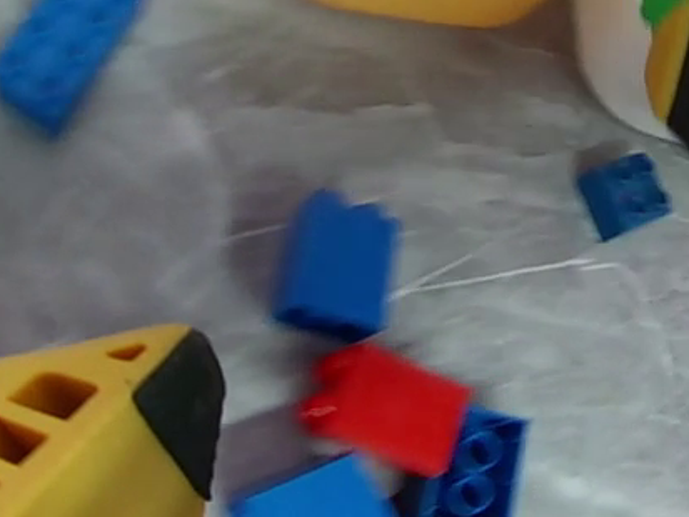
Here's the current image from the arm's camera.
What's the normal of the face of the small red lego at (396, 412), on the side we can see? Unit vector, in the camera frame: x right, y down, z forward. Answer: (0.32, -0.25, -0.91)
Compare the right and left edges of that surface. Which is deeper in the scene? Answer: The right edge
